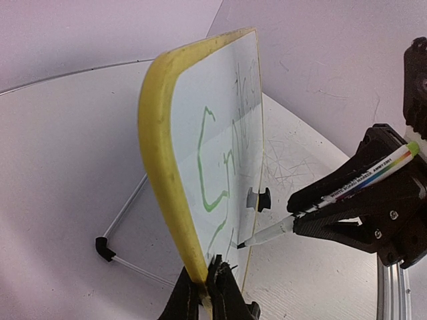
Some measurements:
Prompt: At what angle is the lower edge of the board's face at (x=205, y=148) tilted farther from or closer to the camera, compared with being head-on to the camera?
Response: Closer to the camera by 2 degrees.

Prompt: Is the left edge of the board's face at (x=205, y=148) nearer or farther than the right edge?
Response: Nearer.

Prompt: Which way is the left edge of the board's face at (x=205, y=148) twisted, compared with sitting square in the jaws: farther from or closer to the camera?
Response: Closer to the camera.

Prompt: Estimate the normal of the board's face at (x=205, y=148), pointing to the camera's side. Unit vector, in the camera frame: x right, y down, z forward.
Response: (0.96, 0.00, -0.28)

